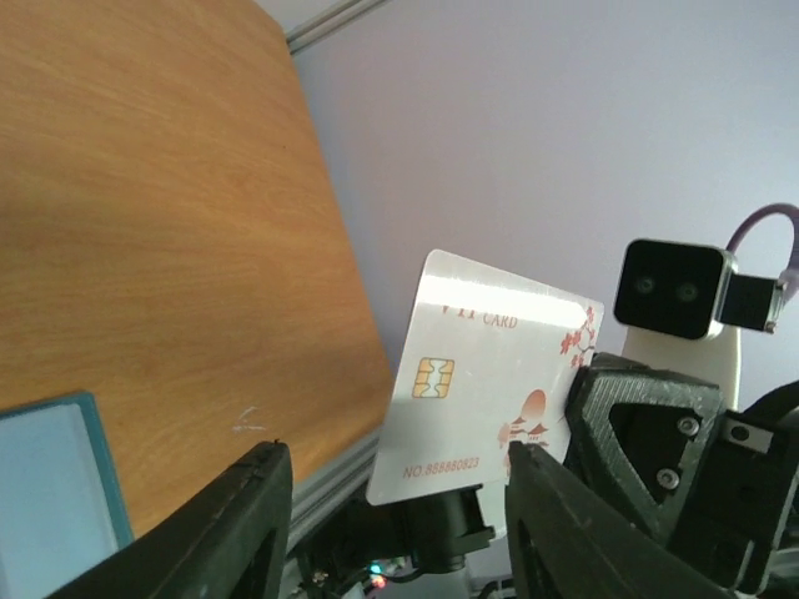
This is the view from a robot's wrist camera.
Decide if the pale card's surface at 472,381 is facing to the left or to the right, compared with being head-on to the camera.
Right.

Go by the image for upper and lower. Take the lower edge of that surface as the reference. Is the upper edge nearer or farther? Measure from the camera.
Nearer.

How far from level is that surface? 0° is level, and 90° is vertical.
41 degrees.

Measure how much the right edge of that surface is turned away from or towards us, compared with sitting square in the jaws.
41 degrees away.

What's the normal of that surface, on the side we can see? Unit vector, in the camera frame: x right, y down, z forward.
[0.65, 0.21, -0.73]

